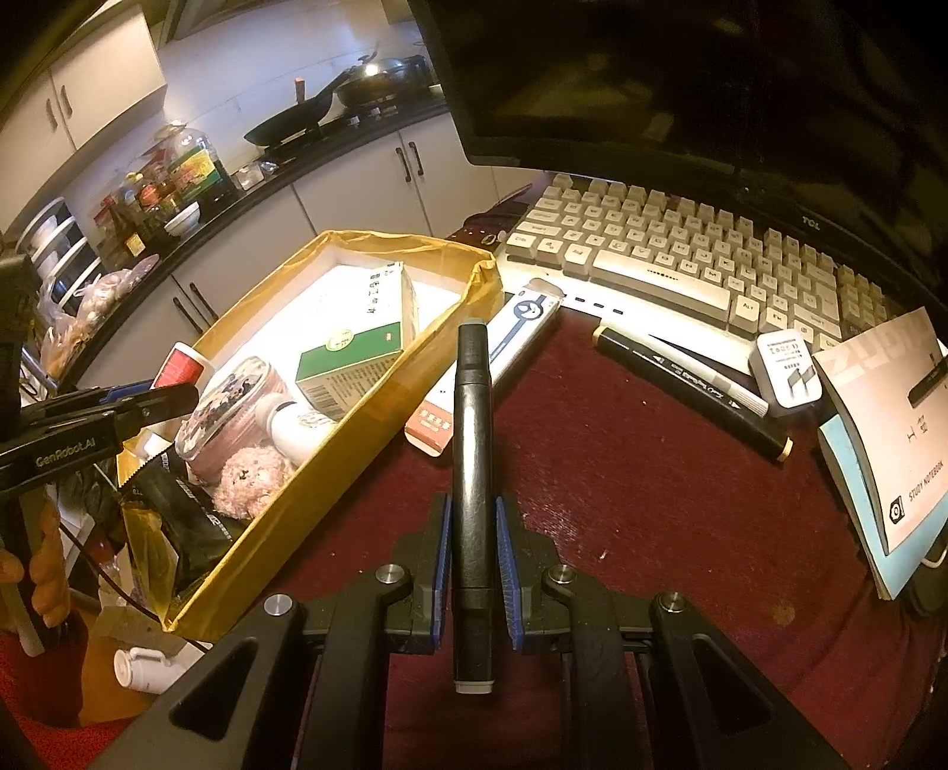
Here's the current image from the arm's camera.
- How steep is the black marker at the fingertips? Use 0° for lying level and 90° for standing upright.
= 6°
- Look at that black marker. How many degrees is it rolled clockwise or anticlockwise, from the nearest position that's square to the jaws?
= 0°
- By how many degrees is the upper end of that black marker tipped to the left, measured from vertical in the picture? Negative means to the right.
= 0
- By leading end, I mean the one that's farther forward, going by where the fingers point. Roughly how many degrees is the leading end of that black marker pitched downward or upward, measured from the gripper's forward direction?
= Up by 46°
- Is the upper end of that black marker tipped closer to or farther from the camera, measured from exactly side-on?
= Farther
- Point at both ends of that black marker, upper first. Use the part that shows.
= 472,319 and 473,694
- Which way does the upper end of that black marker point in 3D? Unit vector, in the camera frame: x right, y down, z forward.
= (-0.01, -0.84, 0.54)
